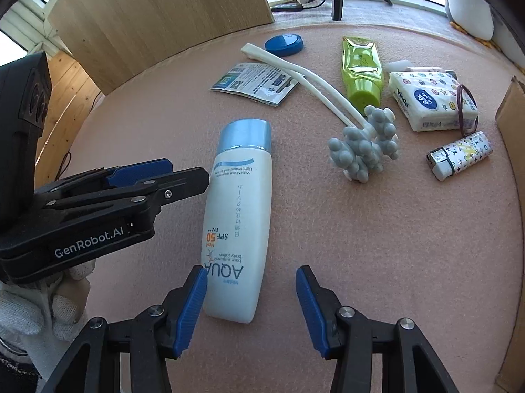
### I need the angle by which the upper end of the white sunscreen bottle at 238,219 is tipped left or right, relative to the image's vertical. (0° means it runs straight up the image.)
Right by 4 degrees

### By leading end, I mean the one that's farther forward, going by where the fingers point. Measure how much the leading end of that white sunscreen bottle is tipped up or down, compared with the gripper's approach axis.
Up by 63 degrees

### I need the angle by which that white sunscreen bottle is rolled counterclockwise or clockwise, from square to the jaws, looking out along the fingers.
Clockwise by 3 degrees

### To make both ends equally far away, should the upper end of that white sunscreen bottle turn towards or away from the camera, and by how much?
Turn it towards the camera by 14 degrees

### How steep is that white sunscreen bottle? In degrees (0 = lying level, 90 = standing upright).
5 degrees

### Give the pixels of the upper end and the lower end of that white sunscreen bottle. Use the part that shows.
245,117 and 232,322

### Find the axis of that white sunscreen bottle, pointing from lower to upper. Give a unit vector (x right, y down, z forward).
x=0.04, y=-0.95, z=0.30

